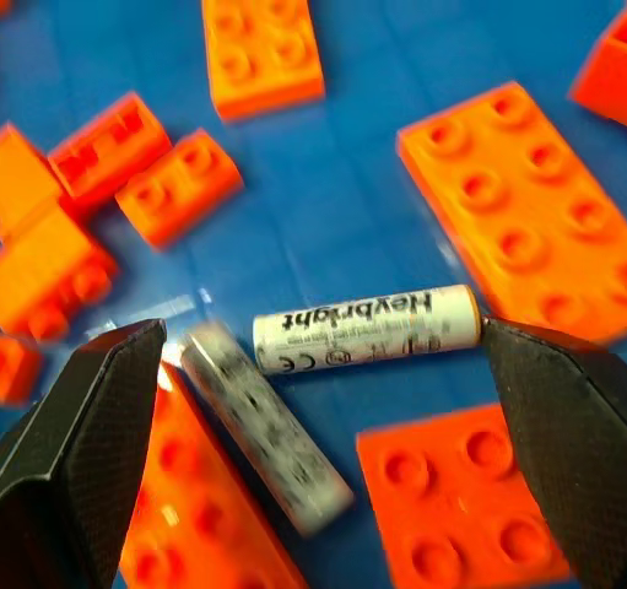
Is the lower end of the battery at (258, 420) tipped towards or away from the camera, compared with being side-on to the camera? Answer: Towards the camera
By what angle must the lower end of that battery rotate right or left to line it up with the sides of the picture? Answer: Turn it 36° left
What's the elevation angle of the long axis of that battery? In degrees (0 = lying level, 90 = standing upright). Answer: 2°
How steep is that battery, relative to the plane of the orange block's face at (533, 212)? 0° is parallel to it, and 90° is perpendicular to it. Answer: 1°
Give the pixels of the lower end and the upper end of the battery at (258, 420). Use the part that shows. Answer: (332, 520) and (191, 329)
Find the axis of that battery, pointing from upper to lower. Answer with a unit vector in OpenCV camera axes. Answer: x=0.63, y=0.71, z=-0.32
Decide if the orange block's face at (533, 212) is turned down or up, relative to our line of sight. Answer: Up
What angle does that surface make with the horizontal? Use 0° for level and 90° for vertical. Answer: 2°
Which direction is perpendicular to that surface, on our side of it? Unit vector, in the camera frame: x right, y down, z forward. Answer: x=-0.12, y=-0.30, z=-0.95
